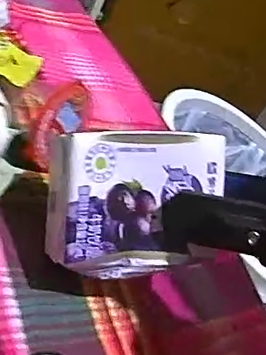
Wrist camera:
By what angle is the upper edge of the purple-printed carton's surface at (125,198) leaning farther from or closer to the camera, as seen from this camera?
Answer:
6 degrees closer
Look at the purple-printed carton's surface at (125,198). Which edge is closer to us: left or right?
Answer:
Left
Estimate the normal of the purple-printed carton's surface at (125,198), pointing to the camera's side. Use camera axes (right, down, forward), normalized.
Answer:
(0.36, 0.05, -0.93)
